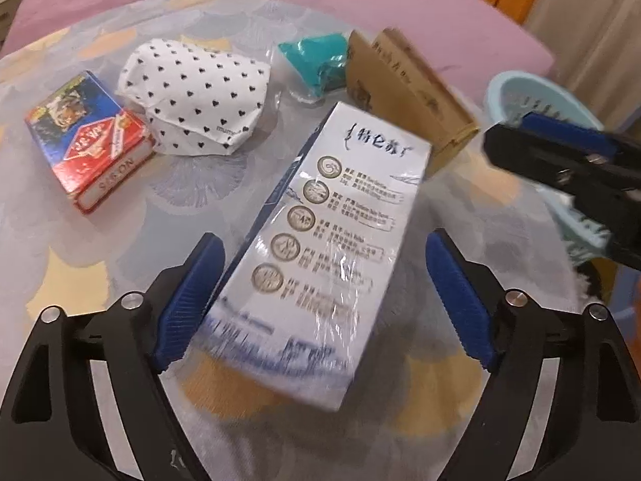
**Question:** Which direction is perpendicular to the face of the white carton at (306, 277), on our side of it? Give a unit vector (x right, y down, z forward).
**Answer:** [0.18, -0.41, -0.89]

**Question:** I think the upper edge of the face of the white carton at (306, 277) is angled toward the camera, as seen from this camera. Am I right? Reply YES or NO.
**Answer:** NO

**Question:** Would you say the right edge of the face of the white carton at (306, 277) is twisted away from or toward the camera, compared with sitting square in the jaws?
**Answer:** Away.

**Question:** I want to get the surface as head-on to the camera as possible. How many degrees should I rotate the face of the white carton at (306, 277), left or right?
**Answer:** Turn it left by 8 degrees.

